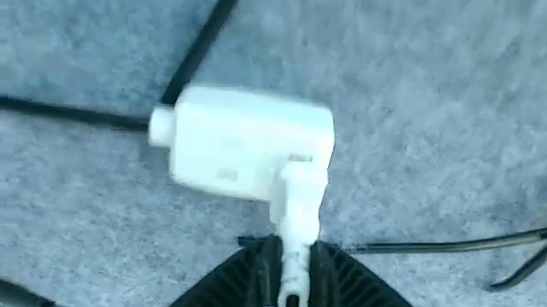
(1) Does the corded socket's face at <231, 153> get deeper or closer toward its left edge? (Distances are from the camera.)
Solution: deeper
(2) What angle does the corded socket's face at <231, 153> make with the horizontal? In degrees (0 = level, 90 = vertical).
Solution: 5°
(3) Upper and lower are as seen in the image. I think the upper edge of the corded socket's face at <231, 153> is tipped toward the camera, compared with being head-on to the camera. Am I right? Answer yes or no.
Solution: yes
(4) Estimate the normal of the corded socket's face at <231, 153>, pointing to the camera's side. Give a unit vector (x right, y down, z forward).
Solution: (-0.12, 0.51, -0.85)
